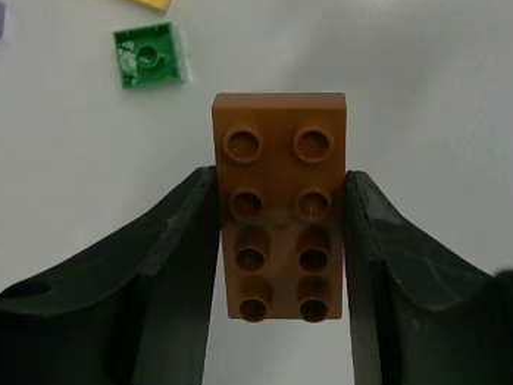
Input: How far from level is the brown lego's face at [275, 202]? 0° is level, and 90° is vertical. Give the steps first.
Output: Normal (right, down, forward): [-0.07, 0.45, -0.89]
Up: [-0.04, 0.13, -0.99]
Result: 19 degrees
